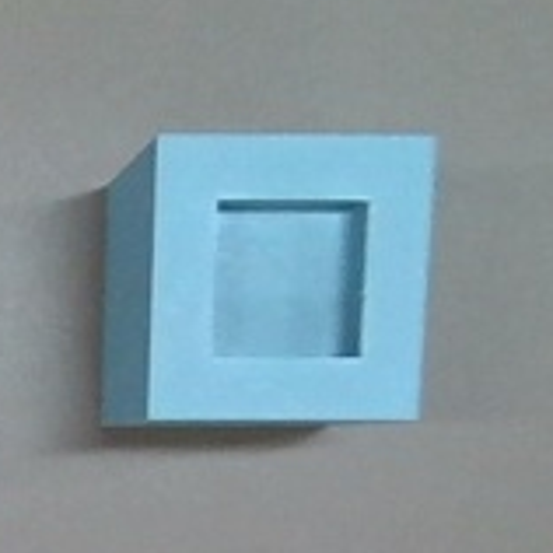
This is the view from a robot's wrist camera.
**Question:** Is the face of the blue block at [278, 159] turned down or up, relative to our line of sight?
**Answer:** up

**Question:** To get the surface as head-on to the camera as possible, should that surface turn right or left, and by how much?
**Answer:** turn it 17 degrees left

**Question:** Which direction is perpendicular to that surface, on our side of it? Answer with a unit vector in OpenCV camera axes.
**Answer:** [0.30, -0.11, -0.95]

